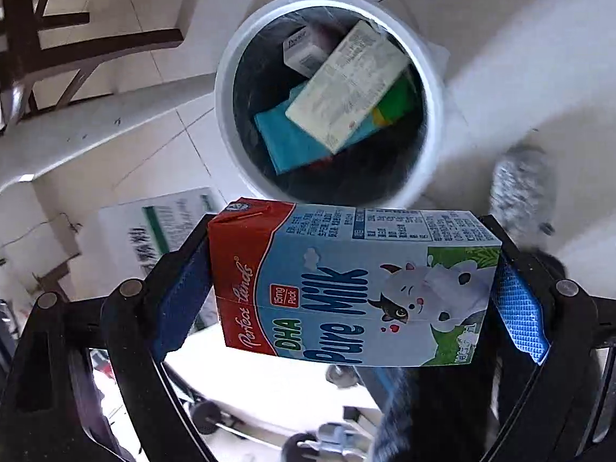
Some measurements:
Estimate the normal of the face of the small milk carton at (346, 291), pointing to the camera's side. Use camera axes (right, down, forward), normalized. x=-0.18, y=0.34, z=-0.92
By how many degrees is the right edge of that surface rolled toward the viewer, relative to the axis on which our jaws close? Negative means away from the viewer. 4
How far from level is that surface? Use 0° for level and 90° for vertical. 21 deg
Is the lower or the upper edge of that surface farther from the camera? lower
